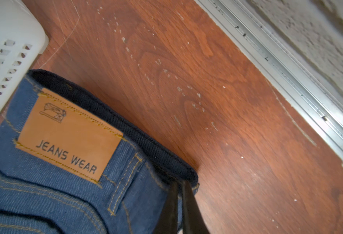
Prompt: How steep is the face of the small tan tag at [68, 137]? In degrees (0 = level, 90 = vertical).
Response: 16 degrees.

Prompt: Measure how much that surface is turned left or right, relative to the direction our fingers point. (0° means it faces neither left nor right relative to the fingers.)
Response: Right by 6 degrees.

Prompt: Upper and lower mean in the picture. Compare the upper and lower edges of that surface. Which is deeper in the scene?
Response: The lower edge.

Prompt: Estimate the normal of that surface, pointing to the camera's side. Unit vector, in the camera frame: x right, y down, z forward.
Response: x=0.03, y=0.15, z=-0.99

